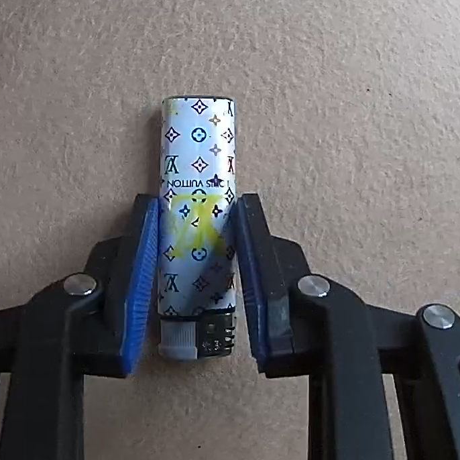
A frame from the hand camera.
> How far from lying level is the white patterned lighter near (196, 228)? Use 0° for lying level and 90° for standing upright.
2°
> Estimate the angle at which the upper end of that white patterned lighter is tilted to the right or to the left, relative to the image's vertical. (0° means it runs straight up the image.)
right by 1°
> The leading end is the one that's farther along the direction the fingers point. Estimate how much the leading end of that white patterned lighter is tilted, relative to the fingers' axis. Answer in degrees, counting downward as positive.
-60
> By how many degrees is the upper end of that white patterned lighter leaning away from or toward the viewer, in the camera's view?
toward by 3°
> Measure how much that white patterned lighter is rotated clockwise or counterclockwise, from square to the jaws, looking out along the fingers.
CW by 1°
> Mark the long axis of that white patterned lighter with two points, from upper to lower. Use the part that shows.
(198, 95) and (194, 359)
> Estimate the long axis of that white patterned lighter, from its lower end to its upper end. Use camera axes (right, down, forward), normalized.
[0.01, -1.00, -0.05]
